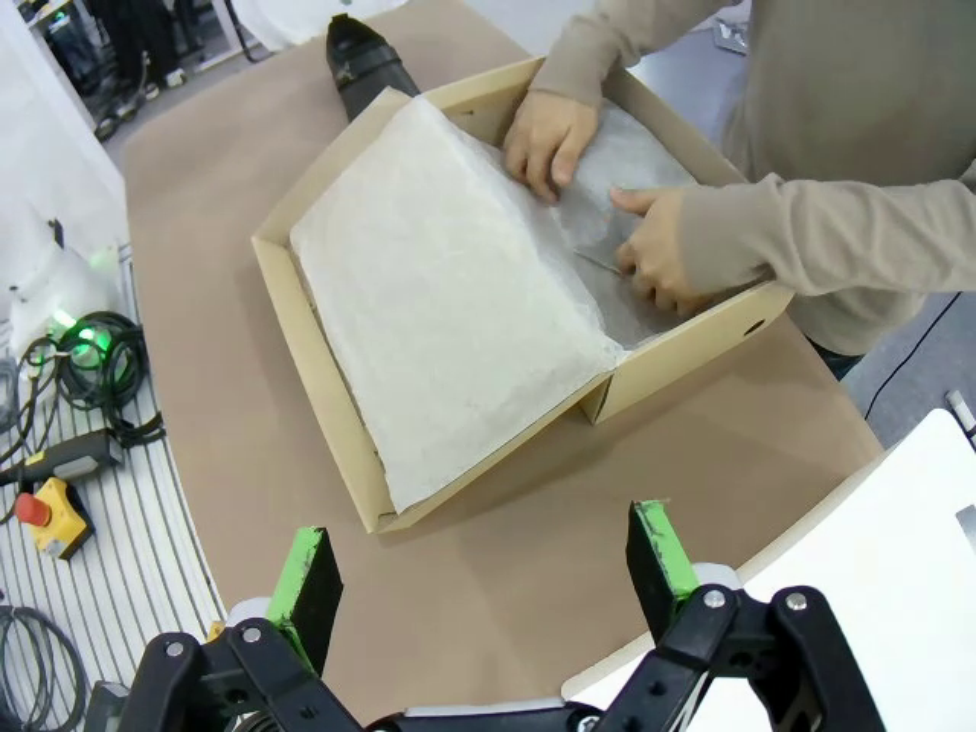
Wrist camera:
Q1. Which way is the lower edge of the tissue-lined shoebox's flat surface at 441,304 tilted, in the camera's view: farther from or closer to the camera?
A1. Closer.

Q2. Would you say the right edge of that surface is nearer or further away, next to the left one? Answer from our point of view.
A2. Nearer.

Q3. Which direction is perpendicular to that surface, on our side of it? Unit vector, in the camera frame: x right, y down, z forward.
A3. [-0.55, -0.09, -0.83]

